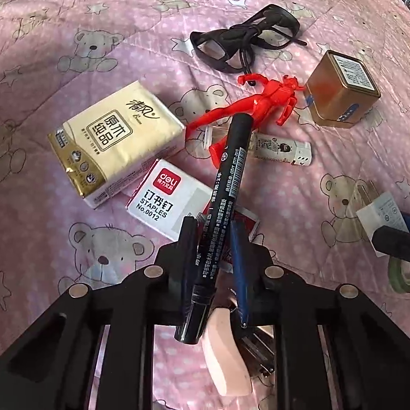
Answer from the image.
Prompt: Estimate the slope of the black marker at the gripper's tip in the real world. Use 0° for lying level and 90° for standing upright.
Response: 6°

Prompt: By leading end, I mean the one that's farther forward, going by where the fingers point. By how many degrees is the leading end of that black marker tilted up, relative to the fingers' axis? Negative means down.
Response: 53

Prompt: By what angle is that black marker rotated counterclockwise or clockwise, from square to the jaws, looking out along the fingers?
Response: 16° clockwise

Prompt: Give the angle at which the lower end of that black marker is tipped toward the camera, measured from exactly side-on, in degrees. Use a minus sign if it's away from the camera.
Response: 8

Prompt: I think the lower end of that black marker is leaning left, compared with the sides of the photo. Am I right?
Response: yes

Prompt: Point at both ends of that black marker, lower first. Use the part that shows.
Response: (188, 344) and (242, 112)

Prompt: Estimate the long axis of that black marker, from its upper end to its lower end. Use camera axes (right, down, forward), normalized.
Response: [-0.23, 0.95, -0.19]

